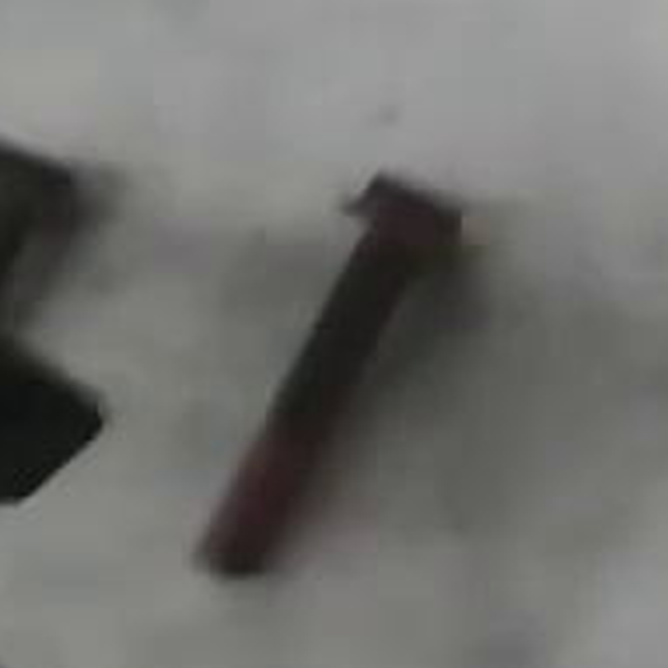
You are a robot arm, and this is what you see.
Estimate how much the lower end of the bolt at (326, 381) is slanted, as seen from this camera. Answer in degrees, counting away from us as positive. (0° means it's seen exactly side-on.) 1
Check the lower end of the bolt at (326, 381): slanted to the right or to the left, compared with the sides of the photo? left
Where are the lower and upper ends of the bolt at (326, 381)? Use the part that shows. (225, 576) and (424, 190)
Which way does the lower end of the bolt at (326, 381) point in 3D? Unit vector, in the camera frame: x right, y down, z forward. x=-0.44, y=0.90, z=0.00
